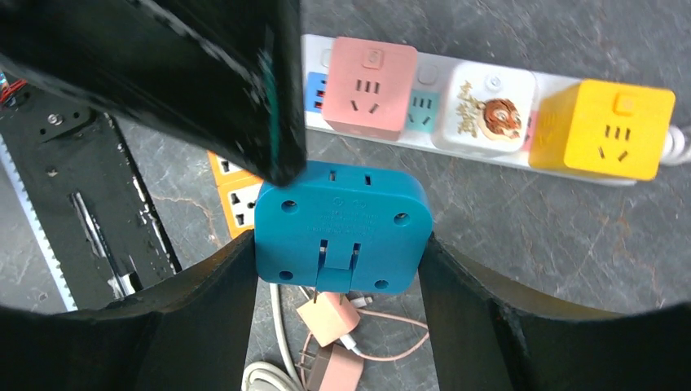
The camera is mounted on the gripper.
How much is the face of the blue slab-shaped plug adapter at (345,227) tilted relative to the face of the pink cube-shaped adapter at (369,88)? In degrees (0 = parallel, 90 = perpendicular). 33°
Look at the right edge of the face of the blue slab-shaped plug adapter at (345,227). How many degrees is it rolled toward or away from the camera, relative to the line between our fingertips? 0°
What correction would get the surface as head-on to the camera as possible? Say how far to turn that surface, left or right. 0°
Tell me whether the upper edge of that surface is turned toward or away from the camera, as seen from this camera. toward the camera
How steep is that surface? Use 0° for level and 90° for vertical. 33°
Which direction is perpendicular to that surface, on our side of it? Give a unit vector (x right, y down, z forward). [0.01, 0.57, -0.82]
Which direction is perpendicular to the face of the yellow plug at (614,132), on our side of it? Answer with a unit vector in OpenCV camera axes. [-0.10, 0.06, -0.99]
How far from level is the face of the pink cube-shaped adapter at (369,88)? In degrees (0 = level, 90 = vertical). 2°
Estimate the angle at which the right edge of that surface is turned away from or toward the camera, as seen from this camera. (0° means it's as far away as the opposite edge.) 2° toward the camera
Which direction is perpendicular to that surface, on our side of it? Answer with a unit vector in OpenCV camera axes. [-0.10, 0.05, -0.99]
